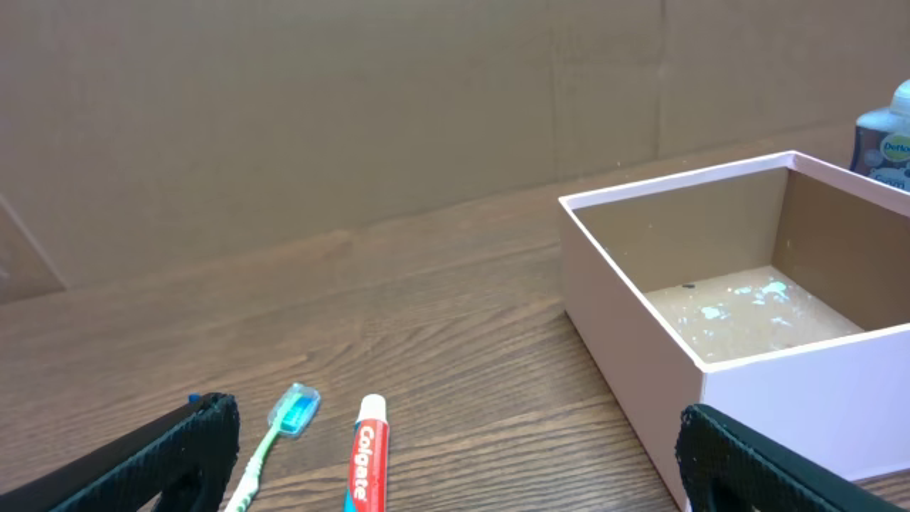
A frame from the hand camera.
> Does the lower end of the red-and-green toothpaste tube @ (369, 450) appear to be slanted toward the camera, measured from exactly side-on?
yes
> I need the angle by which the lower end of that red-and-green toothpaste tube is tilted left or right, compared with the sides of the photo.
left by 5°
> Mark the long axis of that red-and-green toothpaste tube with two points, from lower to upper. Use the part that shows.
(363, 511) and (374, 394)
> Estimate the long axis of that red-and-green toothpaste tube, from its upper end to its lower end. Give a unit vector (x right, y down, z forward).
(0.06, 0.58, -0.81)
